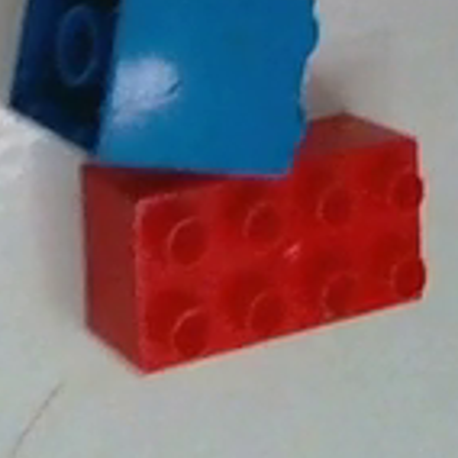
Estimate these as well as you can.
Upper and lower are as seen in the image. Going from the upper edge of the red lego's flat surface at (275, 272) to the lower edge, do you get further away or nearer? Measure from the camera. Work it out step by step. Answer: Normal (right, down, forward): x=0.57, y=0.26, z=-0.78
Result: further away
